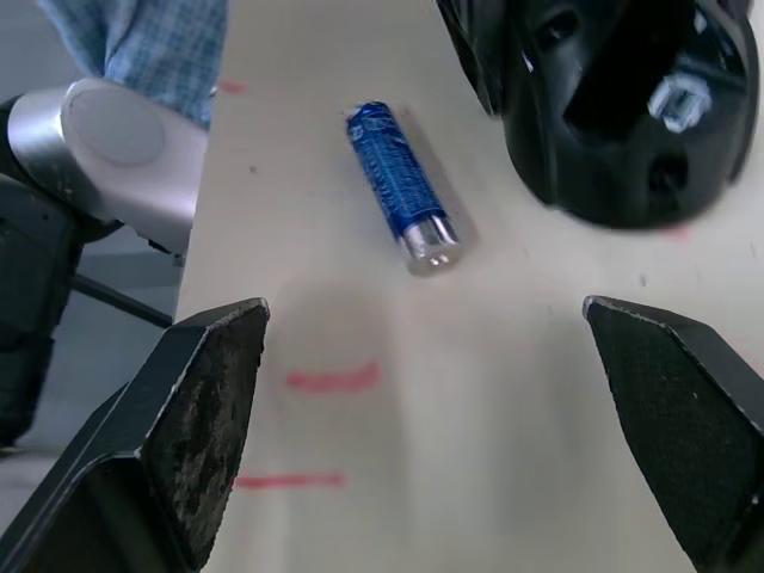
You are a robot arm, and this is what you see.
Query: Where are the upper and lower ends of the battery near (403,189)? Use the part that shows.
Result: (361,104) and (442,270)
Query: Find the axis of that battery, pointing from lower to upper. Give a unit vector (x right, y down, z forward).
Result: (-0.36, -0.85, 0.39)
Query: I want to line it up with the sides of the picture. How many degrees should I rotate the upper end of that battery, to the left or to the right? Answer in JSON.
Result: {"turn": "right", "degrees": 26}
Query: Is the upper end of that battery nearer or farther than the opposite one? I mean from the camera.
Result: Farther.
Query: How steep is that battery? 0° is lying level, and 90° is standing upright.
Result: 0°.
